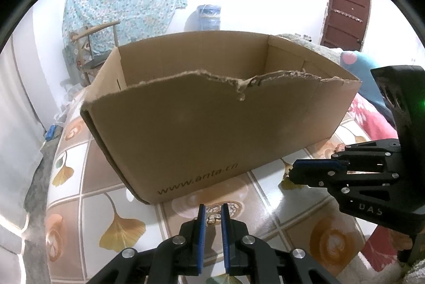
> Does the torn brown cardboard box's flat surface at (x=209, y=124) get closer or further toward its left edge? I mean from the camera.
Closer.
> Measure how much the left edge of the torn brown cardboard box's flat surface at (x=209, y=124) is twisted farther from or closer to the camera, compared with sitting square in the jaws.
Closer by 24°.
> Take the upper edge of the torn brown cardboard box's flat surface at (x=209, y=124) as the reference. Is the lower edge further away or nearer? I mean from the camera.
Further away.
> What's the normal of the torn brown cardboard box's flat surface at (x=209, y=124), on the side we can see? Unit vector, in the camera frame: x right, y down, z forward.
x=0.40, y=0.67, z=-0.62
